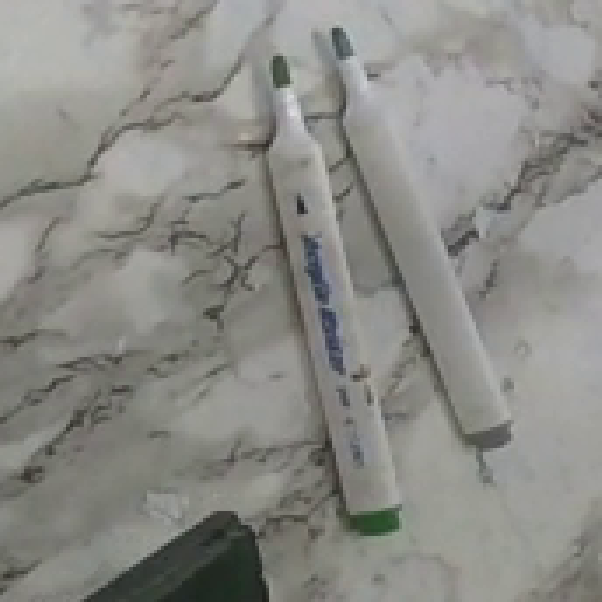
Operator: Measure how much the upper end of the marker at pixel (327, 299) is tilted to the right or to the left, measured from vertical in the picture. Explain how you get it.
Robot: Ends: upper (273, 58); lower (381, 534)
Result: left by 13 deg
